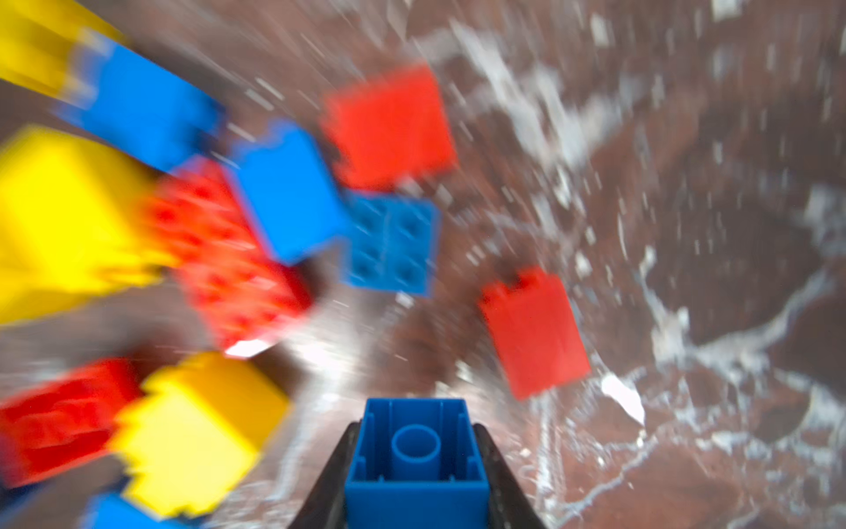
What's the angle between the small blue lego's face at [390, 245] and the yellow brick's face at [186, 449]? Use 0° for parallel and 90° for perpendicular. 2°
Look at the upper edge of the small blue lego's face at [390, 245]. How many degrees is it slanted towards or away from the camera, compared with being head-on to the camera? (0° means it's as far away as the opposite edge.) 2° towards
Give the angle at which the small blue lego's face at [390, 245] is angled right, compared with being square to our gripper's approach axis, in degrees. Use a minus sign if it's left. 0
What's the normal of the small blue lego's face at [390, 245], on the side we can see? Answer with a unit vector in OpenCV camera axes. (0.05, 0.09, -0.99)
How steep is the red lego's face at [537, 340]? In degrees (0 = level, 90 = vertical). 1°
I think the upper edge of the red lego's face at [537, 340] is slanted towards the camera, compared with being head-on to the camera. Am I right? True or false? true
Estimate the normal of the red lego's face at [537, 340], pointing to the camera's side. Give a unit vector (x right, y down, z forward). (0.02, 0.11, -0.99)
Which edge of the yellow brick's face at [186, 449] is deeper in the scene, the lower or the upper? lower
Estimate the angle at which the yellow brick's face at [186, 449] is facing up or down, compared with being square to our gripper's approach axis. 20° up
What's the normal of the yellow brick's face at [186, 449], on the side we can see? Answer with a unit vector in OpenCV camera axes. (0.02, 0.11, -0.99)
